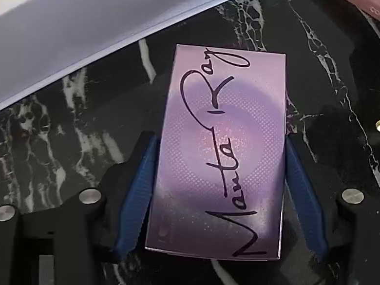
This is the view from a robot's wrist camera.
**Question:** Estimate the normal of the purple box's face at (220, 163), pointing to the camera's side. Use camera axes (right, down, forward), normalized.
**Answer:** x=-0.03, y=-0.22, z=-0.98

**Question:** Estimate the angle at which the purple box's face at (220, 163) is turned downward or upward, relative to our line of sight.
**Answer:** 9 degrees upward

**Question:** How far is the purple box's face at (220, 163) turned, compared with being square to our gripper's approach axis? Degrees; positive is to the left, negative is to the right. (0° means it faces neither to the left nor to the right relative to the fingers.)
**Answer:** -4

